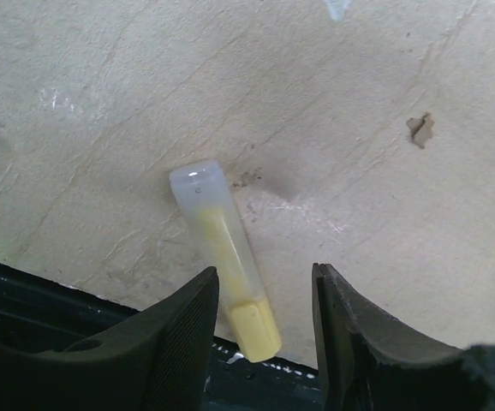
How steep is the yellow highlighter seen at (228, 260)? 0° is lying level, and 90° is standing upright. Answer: 2°
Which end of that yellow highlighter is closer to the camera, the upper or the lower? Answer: the upper end
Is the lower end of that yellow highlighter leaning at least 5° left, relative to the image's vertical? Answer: no
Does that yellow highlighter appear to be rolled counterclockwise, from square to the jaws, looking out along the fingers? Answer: yes
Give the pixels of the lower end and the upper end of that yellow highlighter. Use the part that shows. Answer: (268, 359) and (190, 164)
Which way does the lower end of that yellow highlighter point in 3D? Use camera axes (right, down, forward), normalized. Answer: [0.29, 0.87, 0.40]
